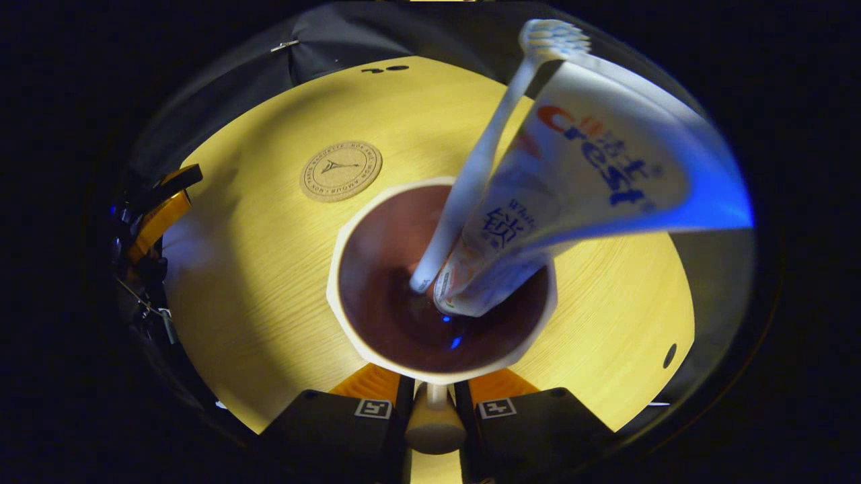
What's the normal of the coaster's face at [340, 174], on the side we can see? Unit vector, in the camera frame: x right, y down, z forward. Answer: [0.00, -0.34, -0.94]
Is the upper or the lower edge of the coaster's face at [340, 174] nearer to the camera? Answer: the lower edge
